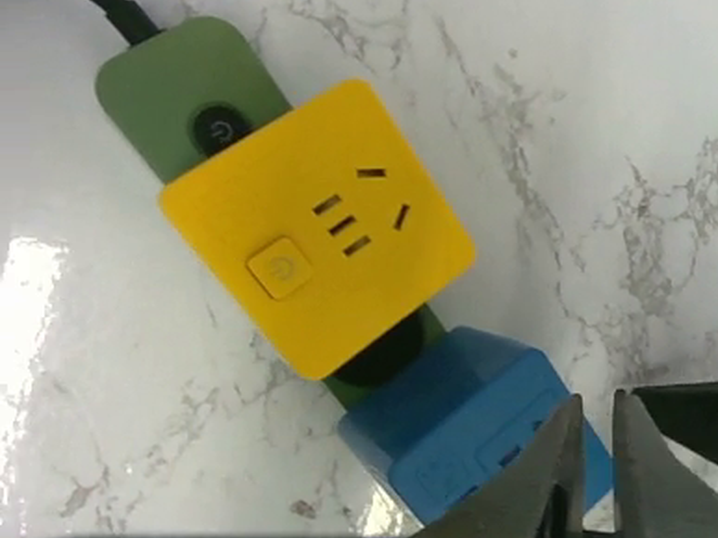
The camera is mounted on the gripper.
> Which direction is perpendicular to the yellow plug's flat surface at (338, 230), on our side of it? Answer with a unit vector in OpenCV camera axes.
(0.19, 0.02, -0.98)
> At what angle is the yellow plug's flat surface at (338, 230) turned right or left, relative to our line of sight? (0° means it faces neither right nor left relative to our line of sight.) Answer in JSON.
{"direction": "right", "degrees": 10}
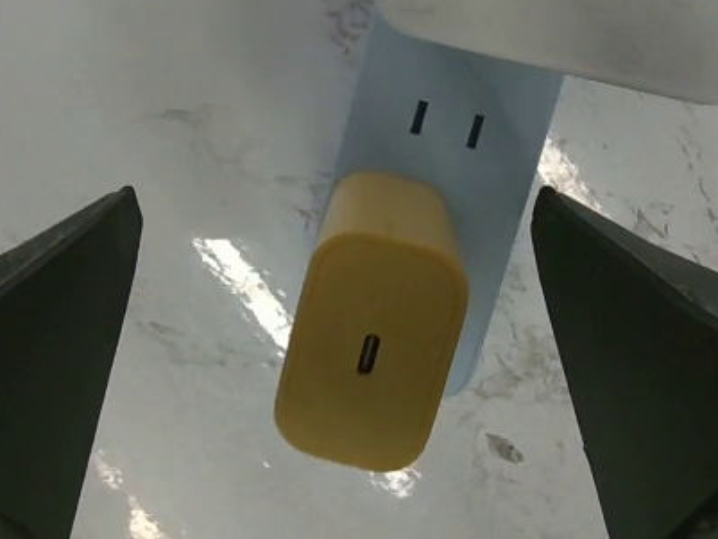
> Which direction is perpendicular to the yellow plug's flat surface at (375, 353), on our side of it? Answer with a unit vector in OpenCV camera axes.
(-0.03, 0.37, -0.93)
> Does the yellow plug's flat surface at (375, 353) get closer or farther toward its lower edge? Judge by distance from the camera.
farther
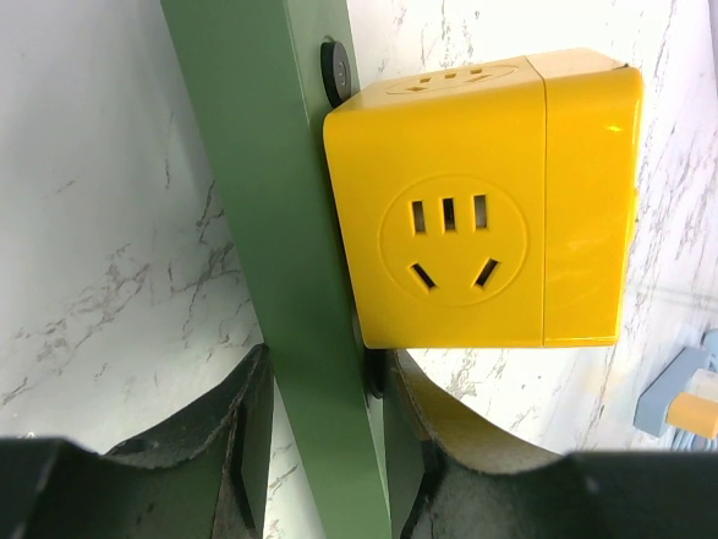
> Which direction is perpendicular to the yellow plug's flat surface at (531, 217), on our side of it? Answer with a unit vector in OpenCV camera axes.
(-0.21, 0.47, -0.86)
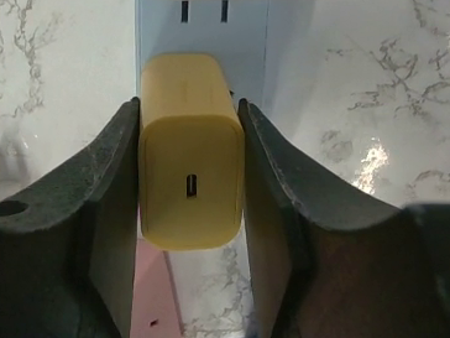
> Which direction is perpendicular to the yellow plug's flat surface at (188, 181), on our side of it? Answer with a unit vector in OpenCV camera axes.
(0.11, 0.50, -0.86)
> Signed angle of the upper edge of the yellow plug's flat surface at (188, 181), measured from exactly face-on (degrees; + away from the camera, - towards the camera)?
-31
